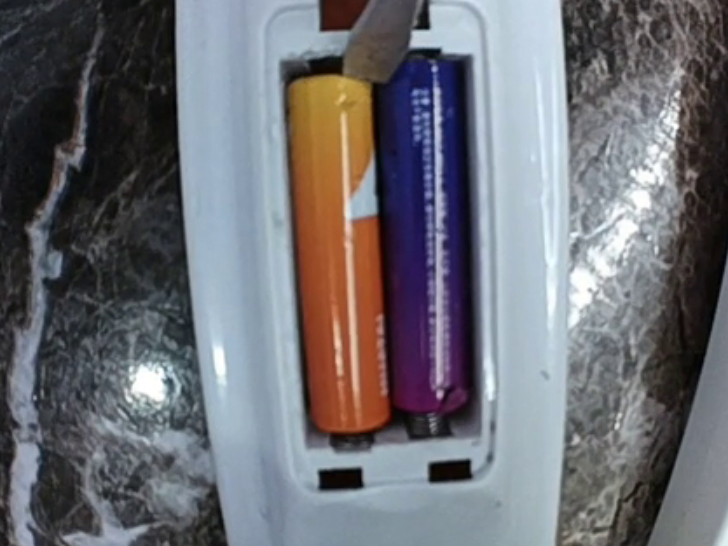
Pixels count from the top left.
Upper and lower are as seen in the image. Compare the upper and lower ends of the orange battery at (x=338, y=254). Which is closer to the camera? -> Upper
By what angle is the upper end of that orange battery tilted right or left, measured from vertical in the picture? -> 3 deg left
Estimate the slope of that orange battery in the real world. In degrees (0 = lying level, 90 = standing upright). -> 1 deg
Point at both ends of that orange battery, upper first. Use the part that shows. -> (x=330, y=75) and (x=349, y=434)
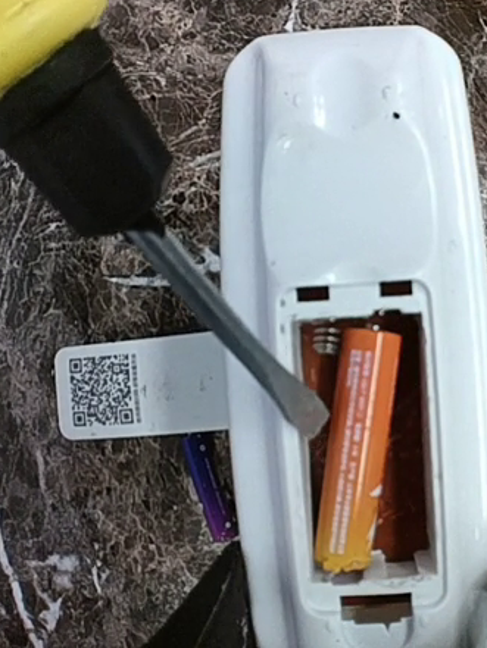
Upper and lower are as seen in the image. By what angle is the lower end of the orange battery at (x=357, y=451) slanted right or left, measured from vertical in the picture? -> 7 deg left
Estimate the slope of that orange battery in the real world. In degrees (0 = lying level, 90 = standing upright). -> 6 deg
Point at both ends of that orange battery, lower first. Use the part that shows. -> (x=342, y=575) and (x=372, y=327)
